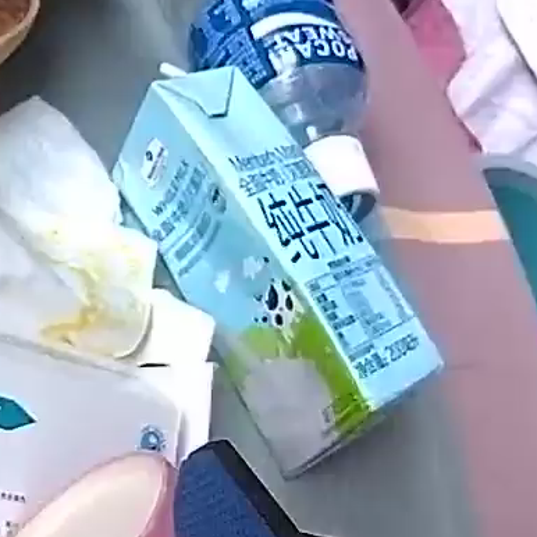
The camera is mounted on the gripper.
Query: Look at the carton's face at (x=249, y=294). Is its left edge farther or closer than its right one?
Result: farther
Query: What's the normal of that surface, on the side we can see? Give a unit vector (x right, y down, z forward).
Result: x=-0.69, y=0.22, z=-0.69
